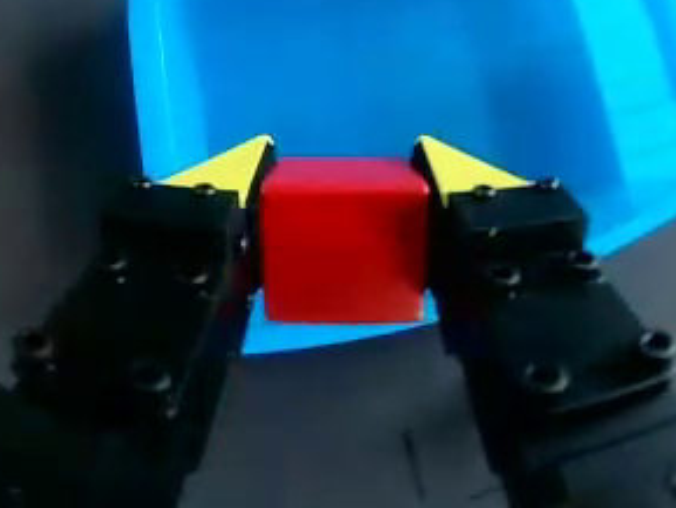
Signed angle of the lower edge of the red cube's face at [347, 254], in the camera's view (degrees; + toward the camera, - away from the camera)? -25
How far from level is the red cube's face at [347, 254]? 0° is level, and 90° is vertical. 17 degrees
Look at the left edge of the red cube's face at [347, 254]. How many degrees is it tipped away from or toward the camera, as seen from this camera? 0 degrees
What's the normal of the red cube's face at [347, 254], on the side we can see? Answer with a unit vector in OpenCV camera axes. [-0.02, 0.42, -0.91]
